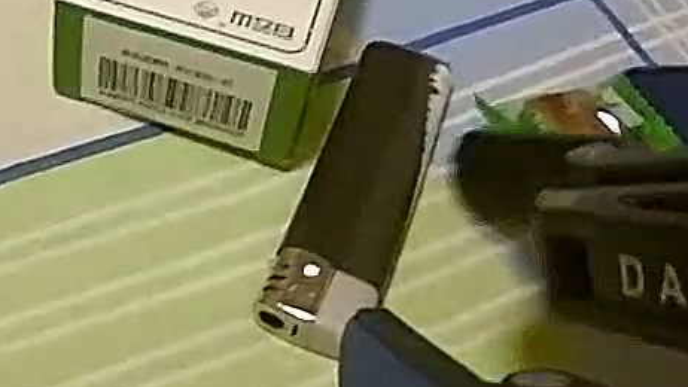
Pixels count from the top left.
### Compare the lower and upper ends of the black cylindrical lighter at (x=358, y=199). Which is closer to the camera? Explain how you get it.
Ends: upper (x=417, y=52); lower (x=296, y=343)
Axis, lower to upper (right, down, forward): [0.31, -0.71, 0.63]
Result: the lower end

